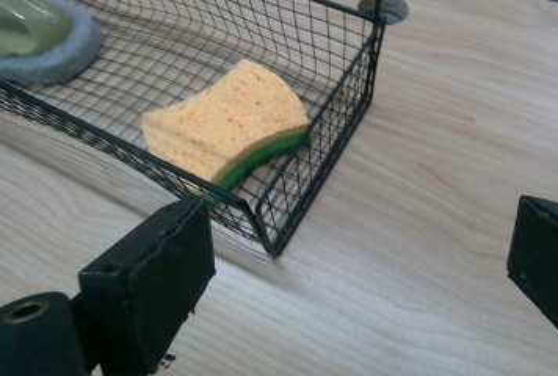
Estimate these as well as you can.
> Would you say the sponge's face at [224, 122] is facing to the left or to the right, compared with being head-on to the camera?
Left
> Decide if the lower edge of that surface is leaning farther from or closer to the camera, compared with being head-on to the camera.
Closer
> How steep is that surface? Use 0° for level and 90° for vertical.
1°
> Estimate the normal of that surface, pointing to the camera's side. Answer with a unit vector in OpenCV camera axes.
x=-0.13, y=-0.47, z=-0.87
